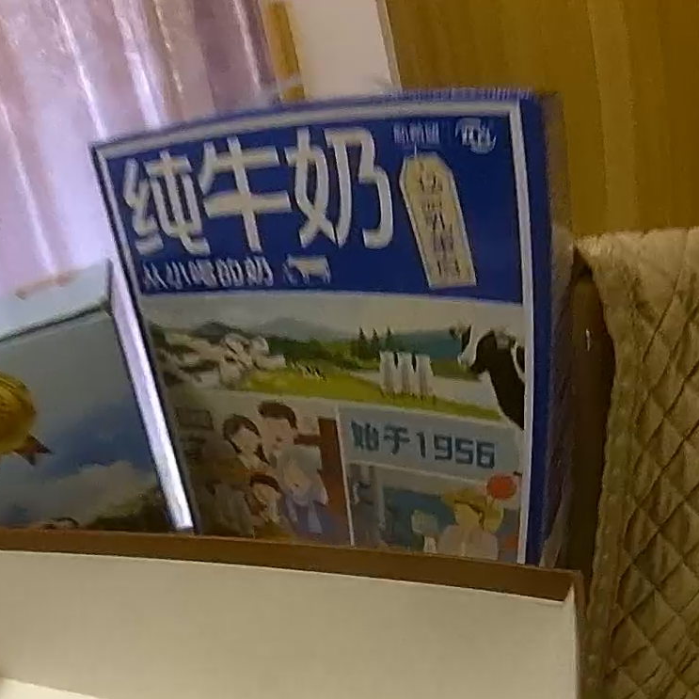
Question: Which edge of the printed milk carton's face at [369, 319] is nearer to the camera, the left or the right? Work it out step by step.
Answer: Normal (right, down, forward): [-0.39, 0.35, -0.85]
Result: right

